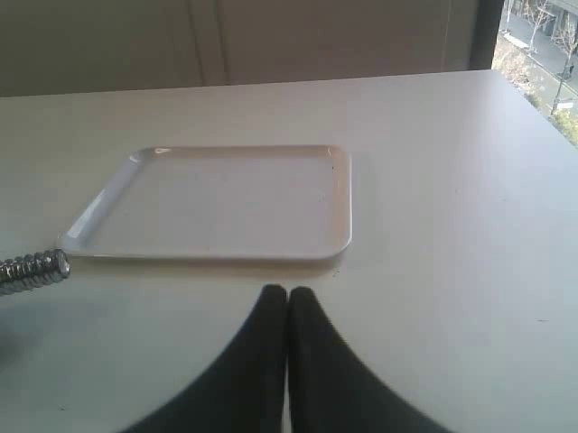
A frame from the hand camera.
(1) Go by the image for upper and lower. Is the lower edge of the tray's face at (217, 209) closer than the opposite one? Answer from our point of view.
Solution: yes
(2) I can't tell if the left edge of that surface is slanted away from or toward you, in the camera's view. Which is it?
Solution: away
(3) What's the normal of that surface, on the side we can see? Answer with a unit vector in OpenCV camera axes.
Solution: x=-0.09, y=-0.78, z=-0.62
